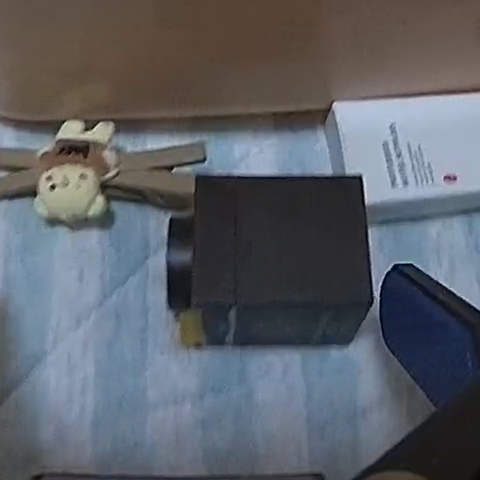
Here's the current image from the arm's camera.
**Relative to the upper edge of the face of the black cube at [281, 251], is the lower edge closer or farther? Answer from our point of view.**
Closer.

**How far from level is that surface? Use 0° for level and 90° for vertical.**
4 degrees.

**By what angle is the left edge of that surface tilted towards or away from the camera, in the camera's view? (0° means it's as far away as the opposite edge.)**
Towards by 7 degrees.

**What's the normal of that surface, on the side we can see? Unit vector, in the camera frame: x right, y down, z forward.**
x=0.06, y=-0.39, z=-0.92

